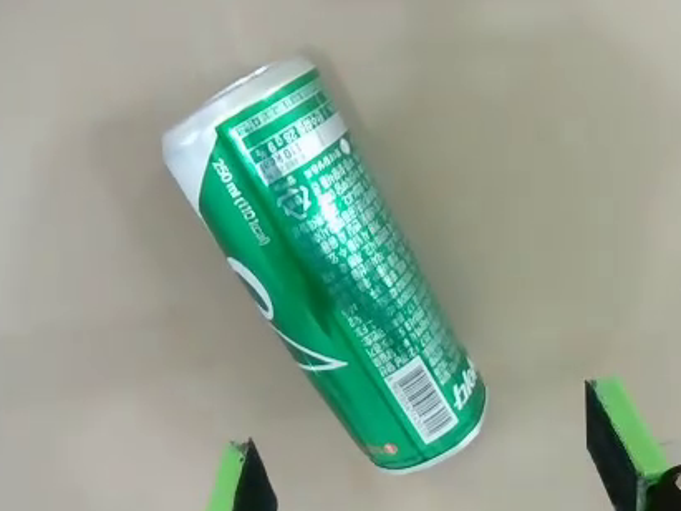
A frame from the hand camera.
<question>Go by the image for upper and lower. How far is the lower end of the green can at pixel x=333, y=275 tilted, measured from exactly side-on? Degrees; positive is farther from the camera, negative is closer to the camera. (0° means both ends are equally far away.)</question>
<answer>20</answer>
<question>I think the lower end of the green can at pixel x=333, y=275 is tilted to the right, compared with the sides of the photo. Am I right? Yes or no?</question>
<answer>Yes</answer>
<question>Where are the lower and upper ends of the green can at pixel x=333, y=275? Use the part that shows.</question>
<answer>x=447, y=458 and x=224, y=89</answer>
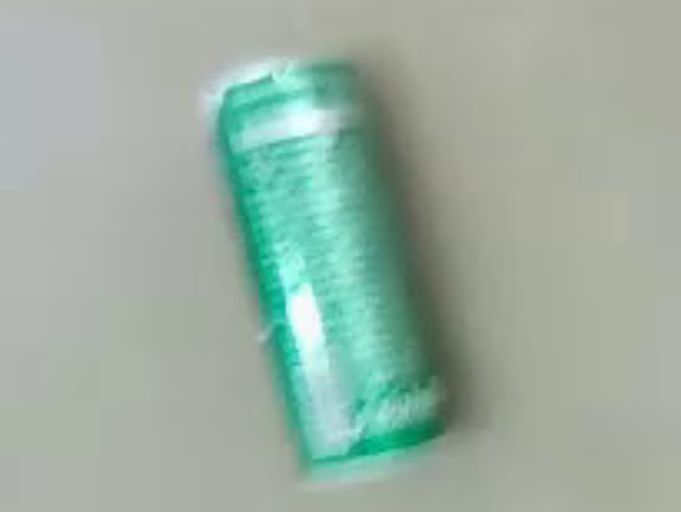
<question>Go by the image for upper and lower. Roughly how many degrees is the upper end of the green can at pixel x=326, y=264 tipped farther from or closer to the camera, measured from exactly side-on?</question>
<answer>2° farther from the camera</answer>
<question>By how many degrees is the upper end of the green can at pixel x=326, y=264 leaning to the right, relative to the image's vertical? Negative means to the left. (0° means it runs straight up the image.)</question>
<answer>-16</answer>
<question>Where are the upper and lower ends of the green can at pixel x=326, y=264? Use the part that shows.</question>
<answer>x=267, y=61 and x=382, y=468</answer>
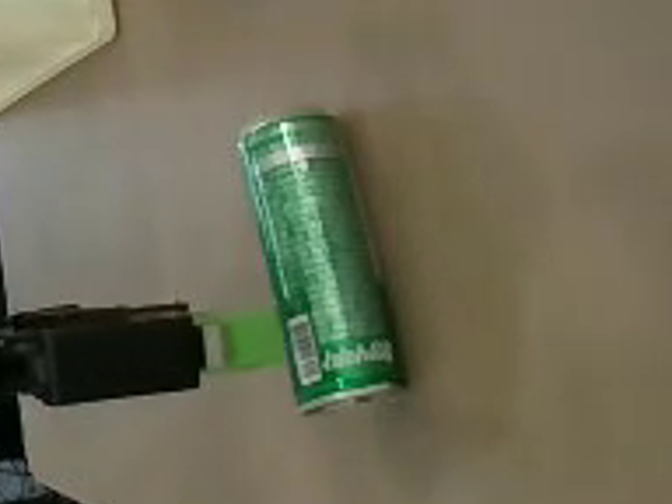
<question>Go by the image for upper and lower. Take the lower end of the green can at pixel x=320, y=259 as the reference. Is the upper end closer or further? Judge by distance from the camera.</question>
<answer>Further</answer>
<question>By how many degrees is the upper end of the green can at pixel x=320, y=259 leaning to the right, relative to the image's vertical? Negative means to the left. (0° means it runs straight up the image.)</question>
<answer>-12</answer>
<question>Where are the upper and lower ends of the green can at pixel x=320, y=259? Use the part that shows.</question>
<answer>x=287, y=116 and x=347, y=403</answer>
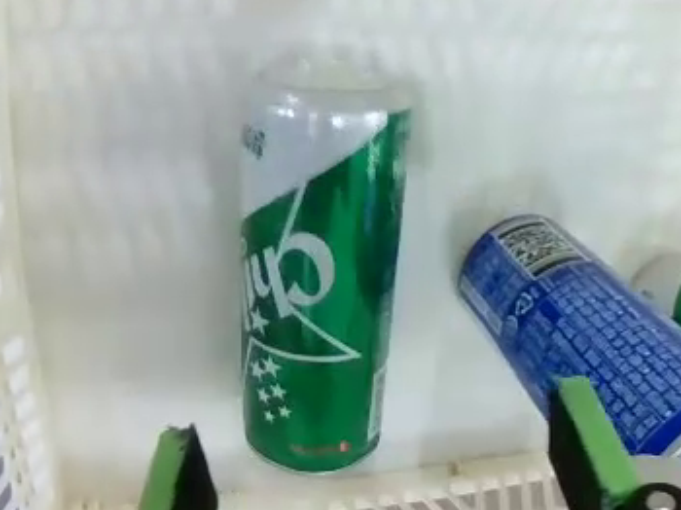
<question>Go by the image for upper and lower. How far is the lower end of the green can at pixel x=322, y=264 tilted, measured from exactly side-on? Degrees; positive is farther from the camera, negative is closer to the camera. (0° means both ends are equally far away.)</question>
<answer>23</answer>
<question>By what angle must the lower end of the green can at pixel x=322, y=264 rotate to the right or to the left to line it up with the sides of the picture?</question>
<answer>Turn it 3° to the right</answer>
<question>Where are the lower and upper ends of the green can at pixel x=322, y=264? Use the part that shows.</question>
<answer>x=313, y=471 and x=333, y=57</answer>
